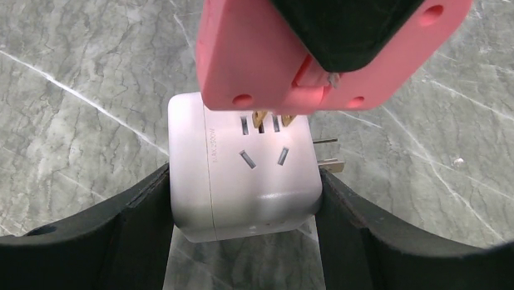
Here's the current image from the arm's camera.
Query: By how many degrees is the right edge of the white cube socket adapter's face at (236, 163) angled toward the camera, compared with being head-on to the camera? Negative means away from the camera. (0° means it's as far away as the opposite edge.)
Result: -1
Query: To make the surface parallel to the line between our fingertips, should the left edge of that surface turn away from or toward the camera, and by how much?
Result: Turn it away from the camera by 5°.
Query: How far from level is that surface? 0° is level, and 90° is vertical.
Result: 4°.
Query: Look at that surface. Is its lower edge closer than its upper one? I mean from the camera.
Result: Yes.
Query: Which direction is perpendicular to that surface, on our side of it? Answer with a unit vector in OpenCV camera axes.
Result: (0.07, -0.37, -0.92)
